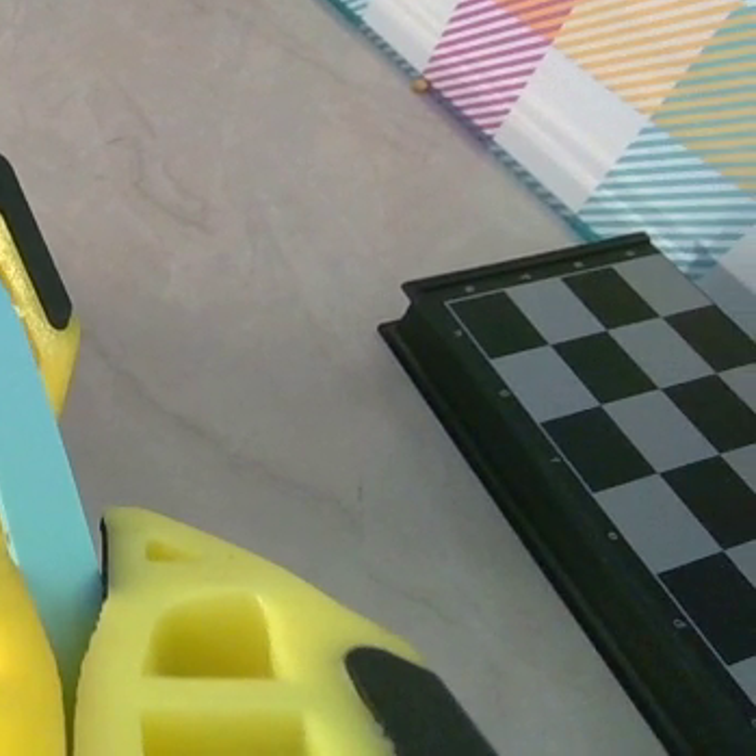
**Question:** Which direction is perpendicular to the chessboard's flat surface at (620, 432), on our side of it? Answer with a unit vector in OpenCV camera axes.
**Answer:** (0.34, -0.56, -0.75)

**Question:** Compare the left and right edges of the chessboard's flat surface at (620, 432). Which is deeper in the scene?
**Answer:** right

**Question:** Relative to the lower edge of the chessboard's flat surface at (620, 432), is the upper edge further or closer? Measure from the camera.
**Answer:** further

